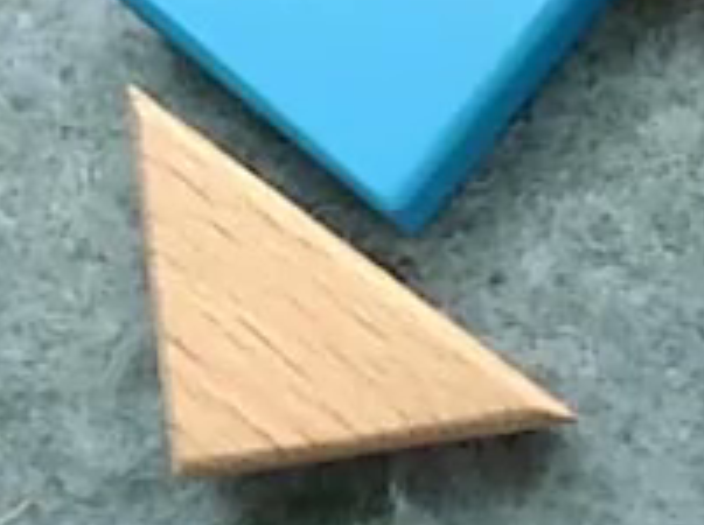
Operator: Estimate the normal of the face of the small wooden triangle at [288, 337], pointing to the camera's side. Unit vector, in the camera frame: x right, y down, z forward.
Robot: x=-0.23, y=-0.17, z=-0.96
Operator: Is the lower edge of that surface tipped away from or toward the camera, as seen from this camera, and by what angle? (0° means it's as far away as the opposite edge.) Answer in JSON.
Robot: {"direction": "toward", "degrees": 8}
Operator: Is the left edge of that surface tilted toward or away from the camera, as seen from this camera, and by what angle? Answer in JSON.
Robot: {"direction": "away", "degrees": 16}
